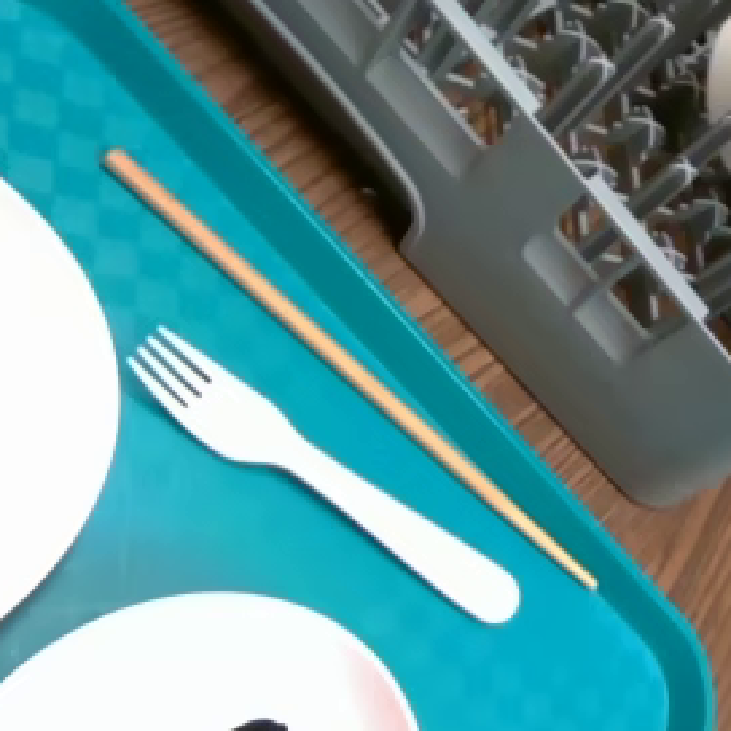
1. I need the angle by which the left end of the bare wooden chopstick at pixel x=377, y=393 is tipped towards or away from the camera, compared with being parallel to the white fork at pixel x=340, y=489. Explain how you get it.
Ends: left x=109, y=154; right x=595, y=586
Axis, right to left (right, down, forward): [-0.72, -0.69, 0.00]
Other ends: left x=137, y=350; right x=517, y=609
Other axis, right to left: [-0.78, -0.62, -0.04]
Result: 2 degrees away from the camera
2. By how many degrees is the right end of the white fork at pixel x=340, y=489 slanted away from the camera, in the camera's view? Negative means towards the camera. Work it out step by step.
Ends: right x=517, y=609; left x=137, y=350
Axis, left to right (right, down, forward): [0.78, 0.62, 0.04]
Result: 6
